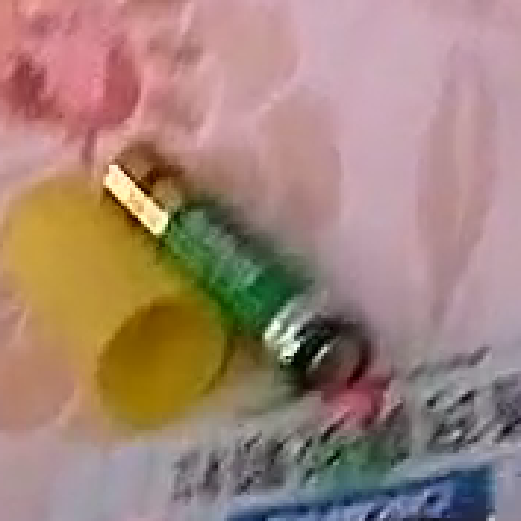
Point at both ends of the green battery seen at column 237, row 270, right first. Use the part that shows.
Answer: column 362, row 384 and column 114, row 153
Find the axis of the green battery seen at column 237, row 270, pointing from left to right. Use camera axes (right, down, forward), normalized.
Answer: [0.56, 0.49, -0.67]
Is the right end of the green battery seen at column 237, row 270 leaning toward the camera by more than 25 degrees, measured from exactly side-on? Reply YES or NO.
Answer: YES
